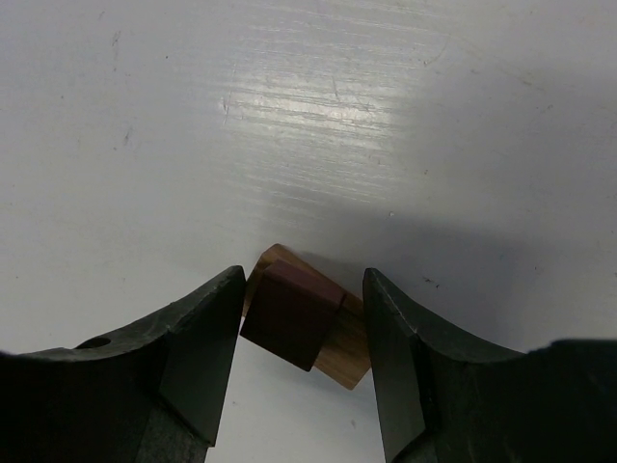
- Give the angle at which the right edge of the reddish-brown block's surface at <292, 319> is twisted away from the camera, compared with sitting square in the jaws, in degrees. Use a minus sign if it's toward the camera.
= -7
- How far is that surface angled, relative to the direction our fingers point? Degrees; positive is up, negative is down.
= 41
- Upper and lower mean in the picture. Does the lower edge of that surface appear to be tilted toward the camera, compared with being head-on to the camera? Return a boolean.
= false
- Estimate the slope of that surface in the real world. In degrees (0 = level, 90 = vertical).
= 9 deg
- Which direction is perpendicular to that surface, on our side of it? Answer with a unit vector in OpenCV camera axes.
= x=-0.16, y=0.15, z=-0.98
